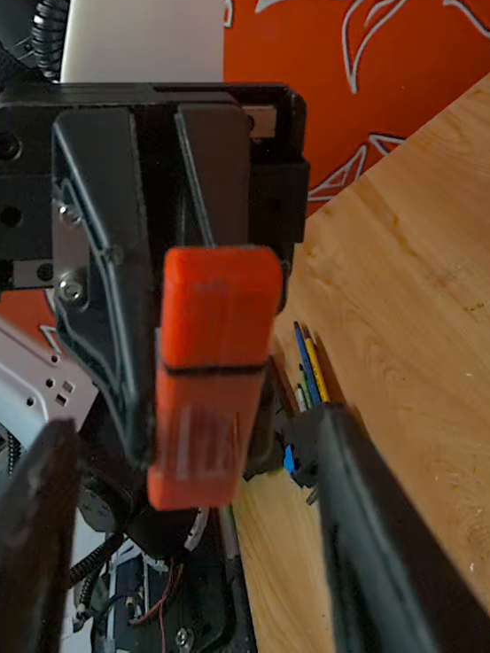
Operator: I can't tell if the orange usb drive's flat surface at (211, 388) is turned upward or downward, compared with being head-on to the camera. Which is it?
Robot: downward
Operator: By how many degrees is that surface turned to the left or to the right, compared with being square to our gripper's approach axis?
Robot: to the right by 9°
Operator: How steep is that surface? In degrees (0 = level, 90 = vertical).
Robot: 86°
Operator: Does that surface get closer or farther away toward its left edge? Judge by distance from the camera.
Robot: closer
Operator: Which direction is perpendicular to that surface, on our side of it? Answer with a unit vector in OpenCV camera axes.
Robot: x=0.20, y=0.61, z=-0.76
